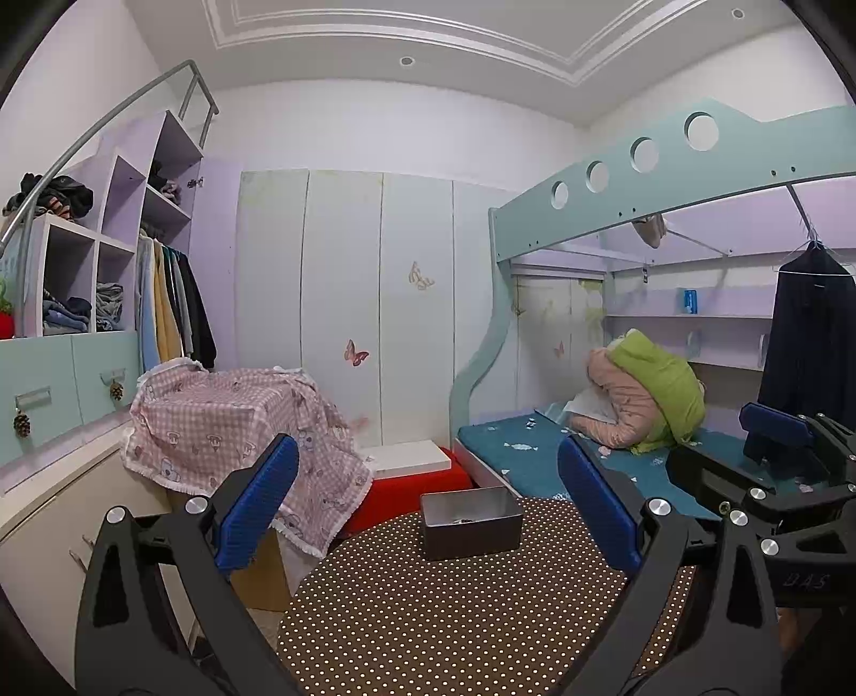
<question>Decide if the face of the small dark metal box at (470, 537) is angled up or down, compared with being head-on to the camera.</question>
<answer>Down.</answer>
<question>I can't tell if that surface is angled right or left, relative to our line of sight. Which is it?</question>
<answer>Right.</answer>
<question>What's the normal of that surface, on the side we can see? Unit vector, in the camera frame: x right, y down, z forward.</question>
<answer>x=0.10, y=0.08, z=-0.99</answer>
